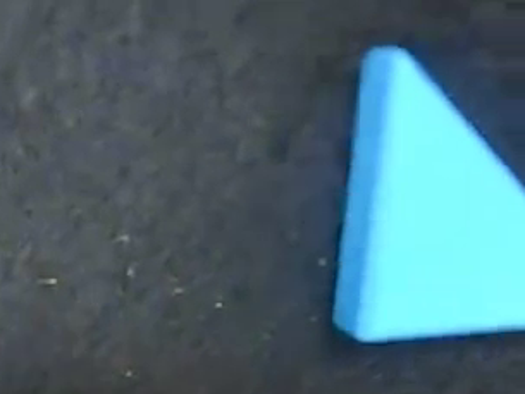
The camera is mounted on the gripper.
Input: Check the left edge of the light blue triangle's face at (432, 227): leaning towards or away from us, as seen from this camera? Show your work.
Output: Normal (right, down, forward): [0.36, 0.14, -0.92]
Result: towards
